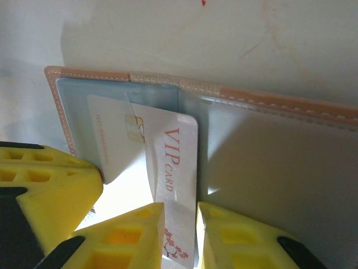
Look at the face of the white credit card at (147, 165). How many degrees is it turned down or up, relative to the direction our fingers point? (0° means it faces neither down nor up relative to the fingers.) 0°
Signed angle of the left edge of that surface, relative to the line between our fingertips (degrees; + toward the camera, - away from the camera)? -30
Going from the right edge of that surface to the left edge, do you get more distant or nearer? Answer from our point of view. more distant
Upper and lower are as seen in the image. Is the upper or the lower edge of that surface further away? lower
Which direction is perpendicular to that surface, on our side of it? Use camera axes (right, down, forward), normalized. (-0.50, 0.39, -0.77)
